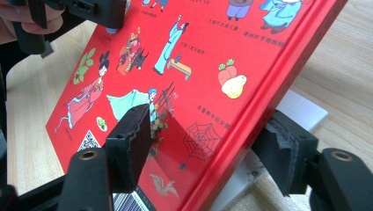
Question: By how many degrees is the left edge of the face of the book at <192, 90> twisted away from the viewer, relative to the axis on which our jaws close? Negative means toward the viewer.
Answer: 35

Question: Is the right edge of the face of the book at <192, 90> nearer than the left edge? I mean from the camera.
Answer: Yes.

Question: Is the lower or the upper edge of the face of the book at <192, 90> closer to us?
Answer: The lower edge.

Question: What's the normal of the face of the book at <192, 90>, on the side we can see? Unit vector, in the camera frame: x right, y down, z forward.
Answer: (-0.57, -0.22, -0.79)

